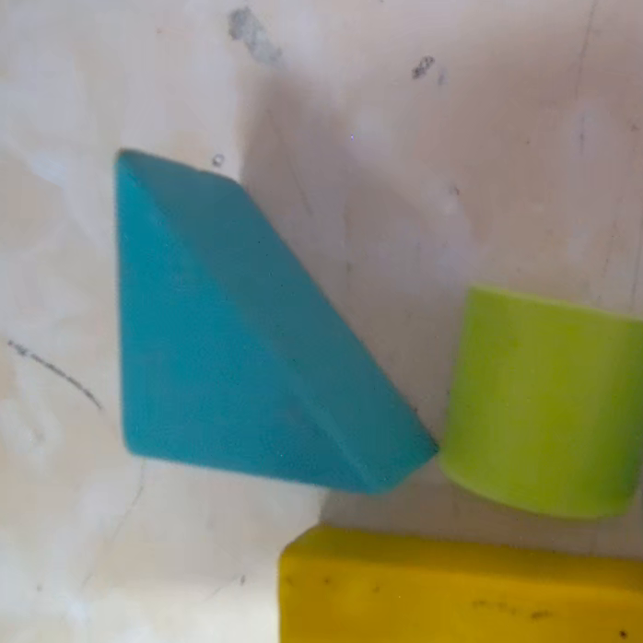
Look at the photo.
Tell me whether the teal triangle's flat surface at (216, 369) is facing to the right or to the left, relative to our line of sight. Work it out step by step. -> Normal (right, down, forward): [-0.43, 0.03, -0.90]
Result: Left.
